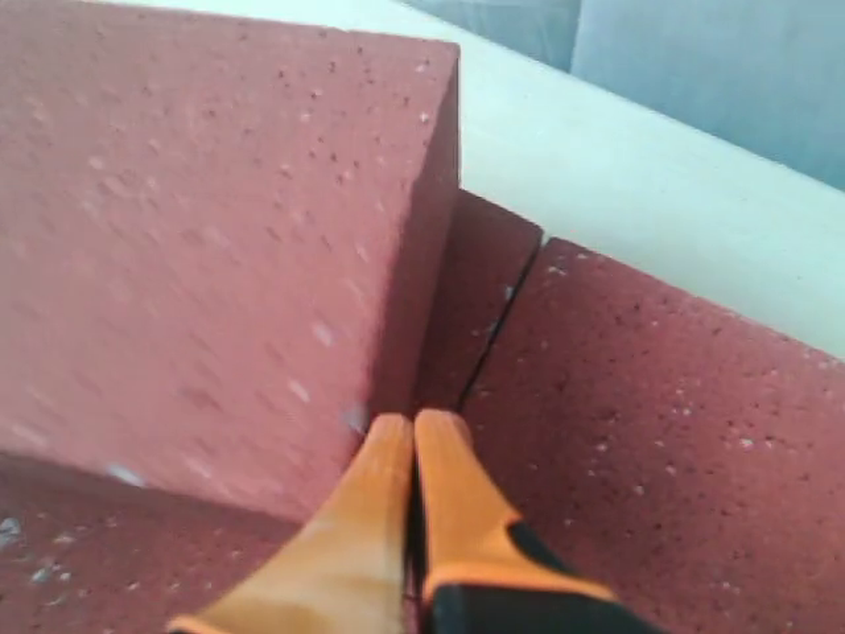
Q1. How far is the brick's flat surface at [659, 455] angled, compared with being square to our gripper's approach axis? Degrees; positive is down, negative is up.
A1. -34

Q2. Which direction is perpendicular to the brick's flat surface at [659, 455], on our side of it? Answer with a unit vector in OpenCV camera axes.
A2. (-0.11, -0.19, -0.98)

